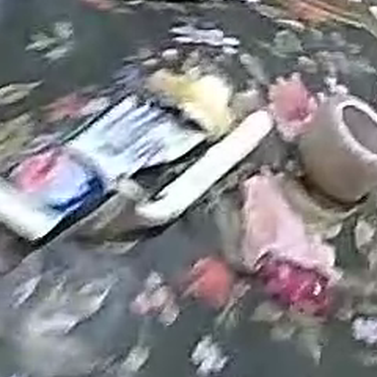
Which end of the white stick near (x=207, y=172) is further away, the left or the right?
right

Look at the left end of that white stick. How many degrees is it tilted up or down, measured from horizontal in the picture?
down by 40 degrees

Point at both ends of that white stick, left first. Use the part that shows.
(x=141, y=226) and (x=271, y=118)

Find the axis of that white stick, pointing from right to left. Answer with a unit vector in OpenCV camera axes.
x=-0.52, y=0.41, z=-0.75

